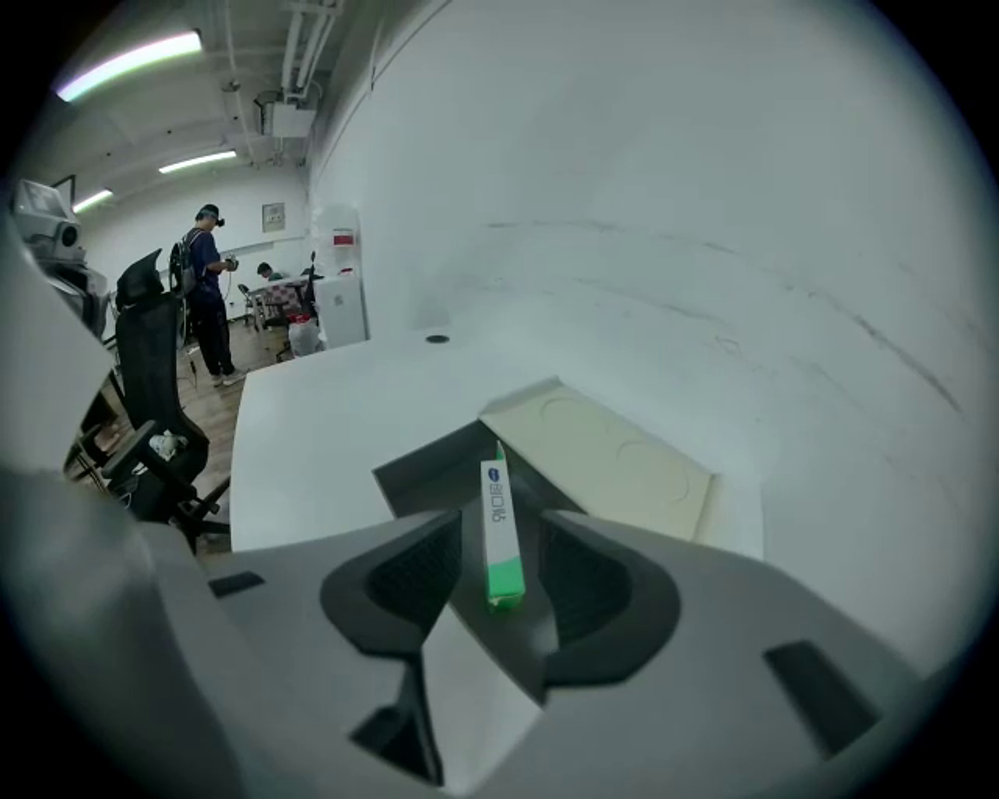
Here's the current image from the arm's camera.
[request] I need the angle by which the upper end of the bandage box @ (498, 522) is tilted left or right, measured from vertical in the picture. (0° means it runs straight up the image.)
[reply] 6 deg left
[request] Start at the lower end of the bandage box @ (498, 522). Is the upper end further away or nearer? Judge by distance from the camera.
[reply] Further away
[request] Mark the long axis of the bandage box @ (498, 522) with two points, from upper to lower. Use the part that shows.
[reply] (491, 444) and (507, 607)
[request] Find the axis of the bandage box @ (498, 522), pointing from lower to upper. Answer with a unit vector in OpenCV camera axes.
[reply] [-0.09, -0.60, 0.79]
